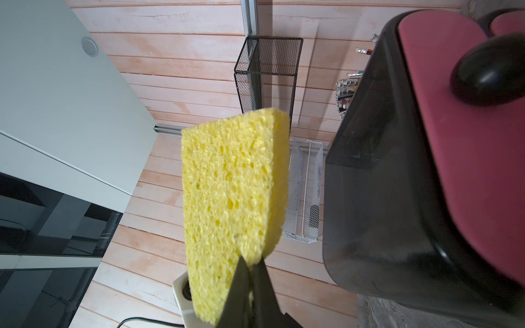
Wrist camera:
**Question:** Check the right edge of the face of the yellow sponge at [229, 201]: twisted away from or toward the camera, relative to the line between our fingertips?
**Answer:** Toward the camera

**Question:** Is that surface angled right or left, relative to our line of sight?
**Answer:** Left

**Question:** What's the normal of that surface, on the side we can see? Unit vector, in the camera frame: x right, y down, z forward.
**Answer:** (-0.62, -0.08, -0.78)

